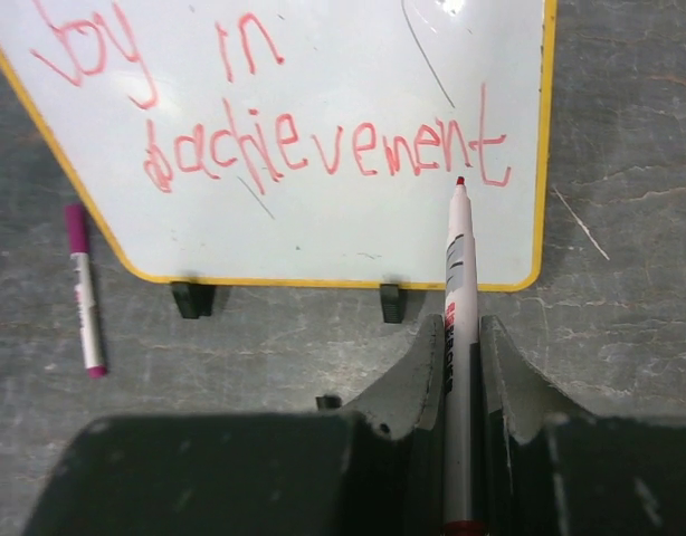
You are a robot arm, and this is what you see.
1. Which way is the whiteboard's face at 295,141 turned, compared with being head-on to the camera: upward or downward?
Down.
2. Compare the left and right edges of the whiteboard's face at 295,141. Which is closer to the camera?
The right edge.
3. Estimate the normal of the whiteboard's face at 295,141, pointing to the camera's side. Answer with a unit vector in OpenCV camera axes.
[-0.29, 0.61, -0.74]
